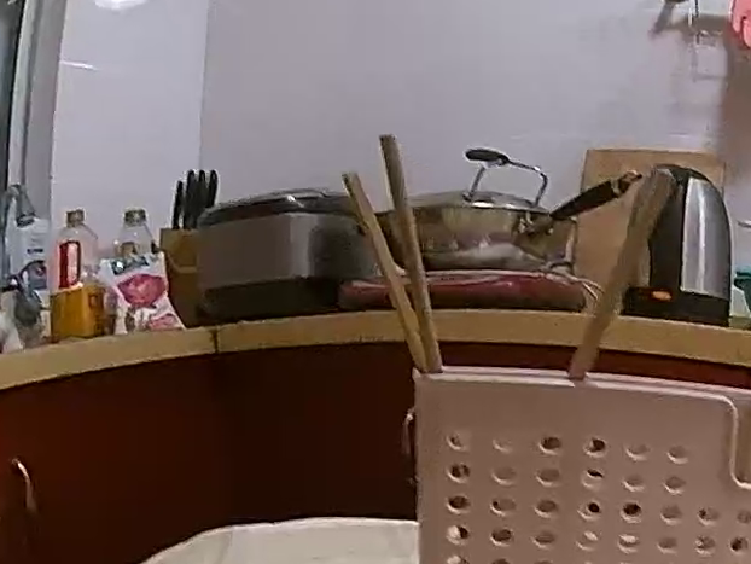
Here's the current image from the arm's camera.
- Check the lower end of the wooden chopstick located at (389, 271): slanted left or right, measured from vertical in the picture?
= Right.
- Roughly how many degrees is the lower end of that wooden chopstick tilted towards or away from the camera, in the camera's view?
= 2° towards the camera.
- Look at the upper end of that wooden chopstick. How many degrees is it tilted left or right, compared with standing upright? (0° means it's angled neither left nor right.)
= 20° left.
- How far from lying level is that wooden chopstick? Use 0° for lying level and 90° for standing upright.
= 70°.
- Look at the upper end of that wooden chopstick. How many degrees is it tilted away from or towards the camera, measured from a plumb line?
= 2° towards the camera.
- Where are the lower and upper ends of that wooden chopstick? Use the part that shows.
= (427, 372) and (349, 171)
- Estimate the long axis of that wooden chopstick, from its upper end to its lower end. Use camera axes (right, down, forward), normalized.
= x=0.35, y=0.94, z=-0.03
